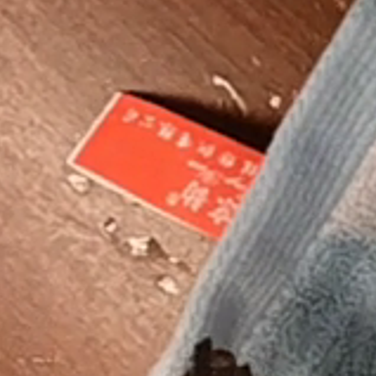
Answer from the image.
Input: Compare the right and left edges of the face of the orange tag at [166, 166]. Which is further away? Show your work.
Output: Normal (right, down, forward): [-0.34, 0.07, -0.94]
Result: Left
